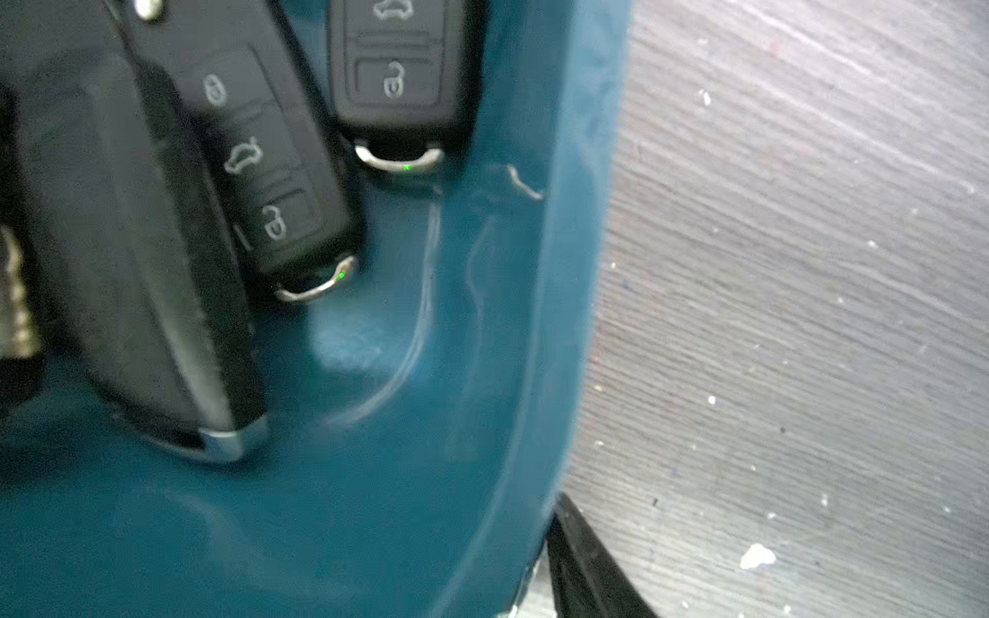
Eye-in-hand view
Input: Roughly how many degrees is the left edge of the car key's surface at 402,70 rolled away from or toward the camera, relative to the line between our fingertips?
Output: 2 degrees toward
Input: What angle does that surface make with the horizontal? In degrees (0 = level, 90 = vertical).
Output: 3 degrees
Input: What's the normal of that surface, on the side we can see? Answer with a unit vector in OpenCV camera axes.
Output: (0.07, 0.03, -1.00)
